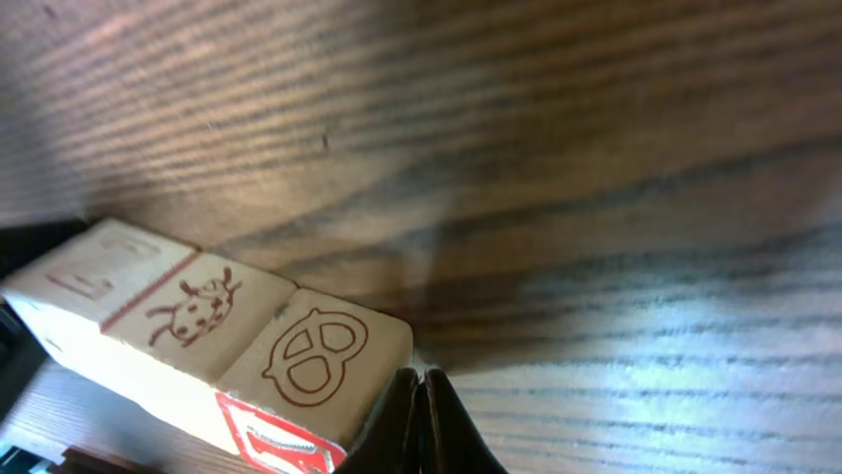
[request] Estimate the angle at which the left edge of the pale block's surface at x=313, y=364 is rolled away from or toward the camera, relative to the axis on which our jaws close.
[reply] Toward the camera by 1°
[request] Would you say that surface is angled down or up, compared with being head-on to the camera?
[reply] Up
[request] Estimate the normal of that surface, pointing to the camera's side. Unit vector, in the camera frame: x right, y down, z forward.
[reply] (0.02, -0.75, -0.66)
